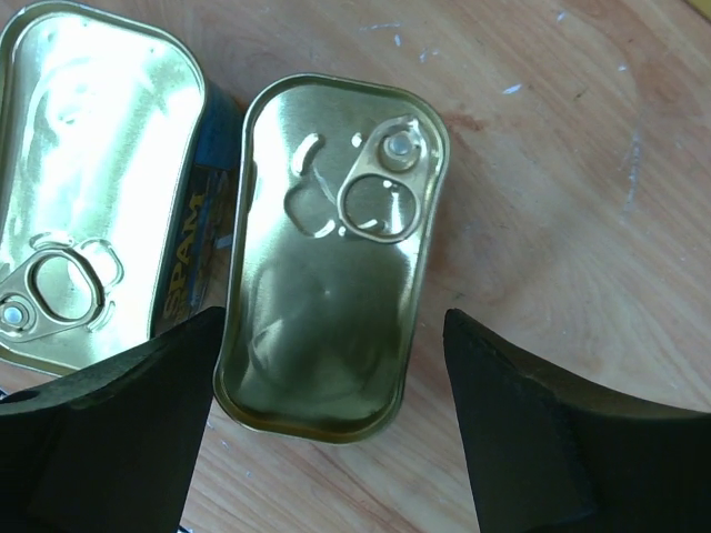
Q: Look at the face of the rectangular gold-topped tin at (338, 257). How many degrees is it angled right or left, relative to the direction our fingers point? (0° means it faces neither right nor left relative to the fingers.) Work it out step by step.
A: Normal (right, down, forward): (-0.03, 0.16, -0.99)
Fingers: (0.00, -0.77, 0.64)
Result: left by 3 degrees
